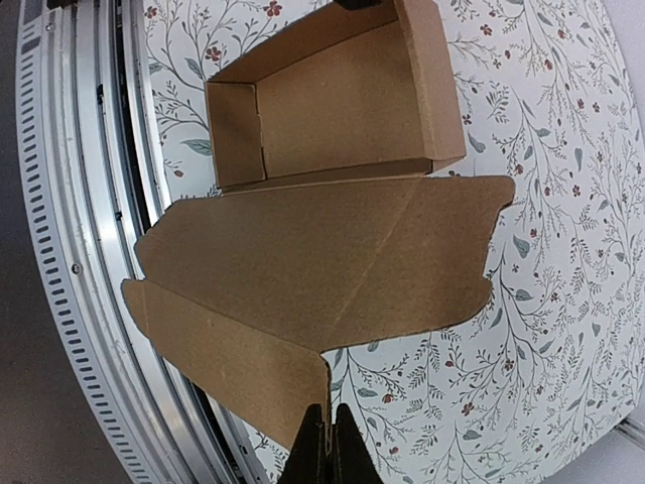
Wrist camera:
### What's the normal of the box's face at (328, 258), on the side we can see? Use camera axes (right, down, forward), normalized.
[-0.46, -0.66, -0.60]

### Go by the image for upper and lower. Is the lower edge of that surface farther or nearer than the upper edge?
nearer

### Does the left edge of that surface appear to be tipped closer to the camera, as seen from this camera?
no

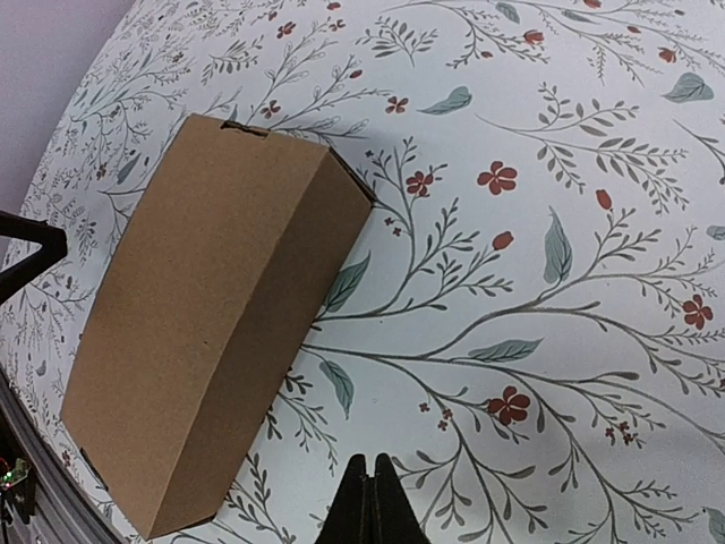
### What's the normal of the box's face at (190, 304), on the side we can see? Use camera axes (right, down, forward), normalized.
[-0.34, -0.24, -0.91]

